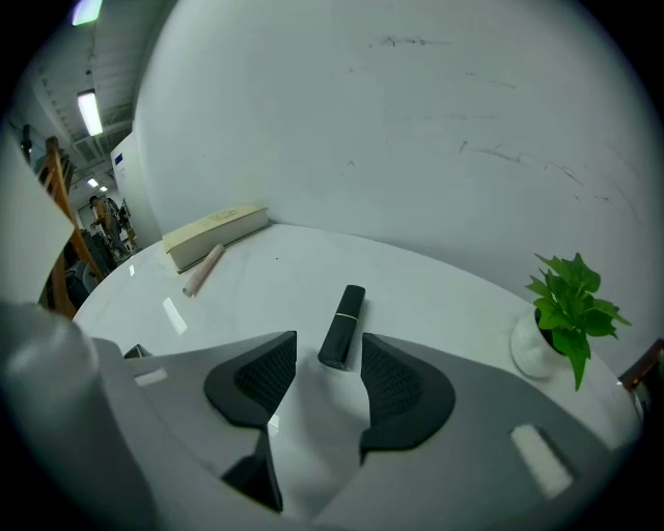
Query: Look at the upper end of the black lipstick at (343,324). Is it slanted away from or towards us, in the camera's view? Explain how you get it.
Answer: Ends: upper (357,285); lower (328,366)
Axis, lower to upper (right, down, forward): [0.34, -0.61, 0.71]
Result: Away from us.
